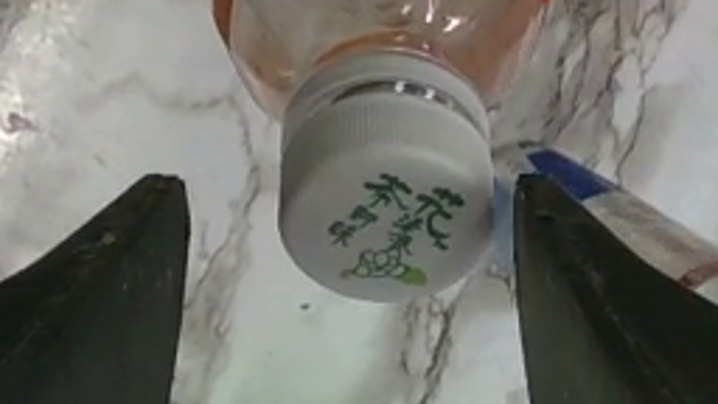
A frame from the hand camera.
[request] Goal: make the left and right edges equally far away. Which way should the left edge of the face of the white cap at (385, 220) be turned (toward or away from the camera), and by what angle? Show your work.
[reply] Normal (right, down, forward): (-0.06, 0.60, -0.80)
Result: Turn it toward the camera by 3 degrees.
